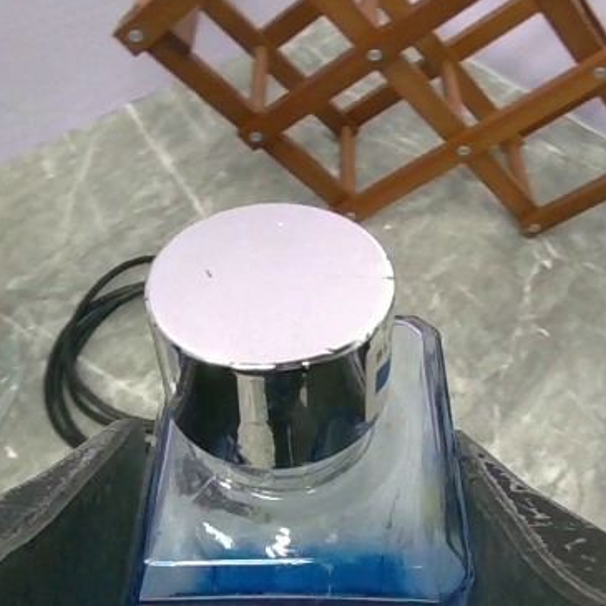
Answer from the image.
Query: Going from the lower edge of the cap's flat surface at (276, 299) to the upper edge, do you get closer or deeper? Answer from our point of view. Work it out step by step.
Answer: Normal (right, down, forward): x=-0.03, y=-0.65, z=-0.76
Result: Deeper.
